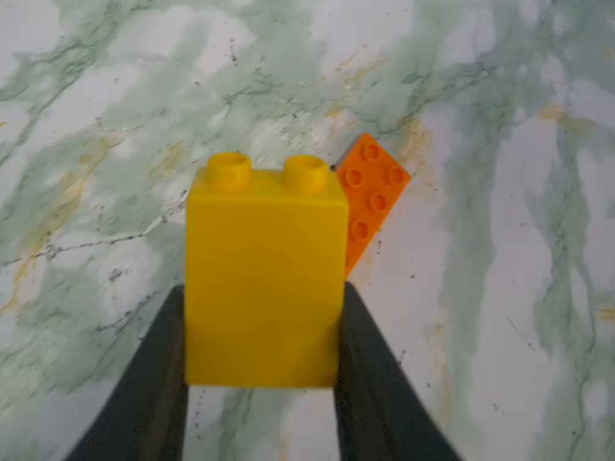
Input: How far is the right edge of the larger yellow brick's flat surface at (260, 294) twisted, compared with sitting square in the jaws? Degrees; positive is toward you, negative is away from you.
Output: 0
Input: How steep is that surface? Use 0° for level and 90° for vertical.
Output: 29°.
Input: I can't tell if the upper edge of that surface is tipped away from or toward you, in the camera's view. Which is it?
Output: Toward.
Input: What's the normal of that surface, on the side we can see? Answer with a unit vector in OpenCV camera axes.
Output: x=0.12, y=0.43, z=-0.90
